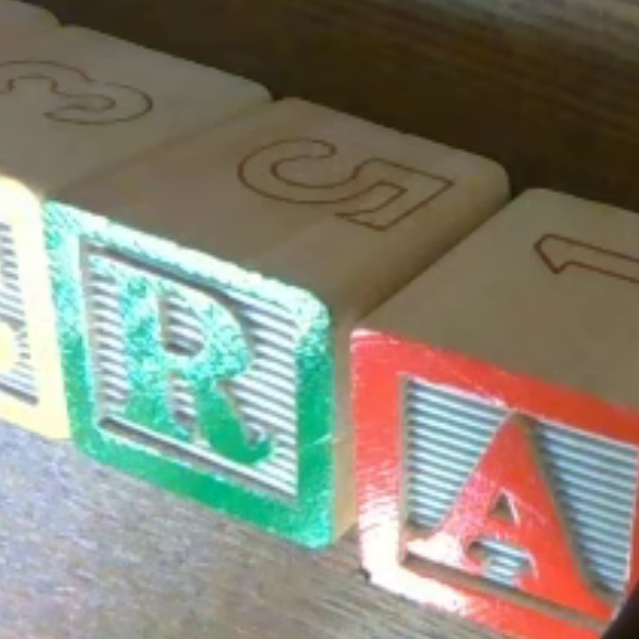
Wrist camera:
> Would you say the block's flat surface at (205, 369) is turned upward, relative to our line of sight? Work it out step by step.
Normal (right, down, forward): x=-0.60, y=0.47, z=-0.65
Result: No
